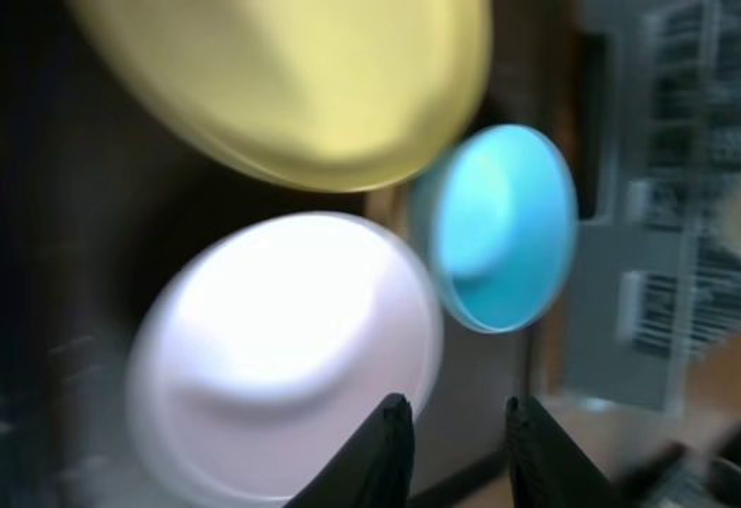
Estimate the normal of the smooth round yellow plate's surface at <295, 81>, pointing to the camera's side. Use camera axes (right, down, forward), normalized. [0.53, 0.09, -0.84]
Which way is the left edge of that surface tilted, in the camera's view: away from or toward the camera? Toward.
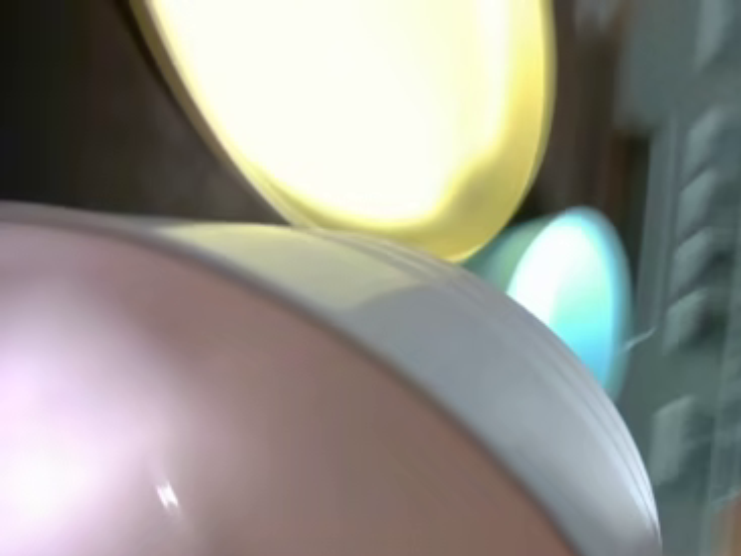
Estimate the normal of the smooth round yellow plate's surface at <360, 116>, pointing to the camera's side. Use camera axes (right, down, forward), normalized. [0.70, 0.02, -0.71]
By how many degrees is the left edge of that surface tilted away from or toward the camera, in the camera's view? 45° toward.
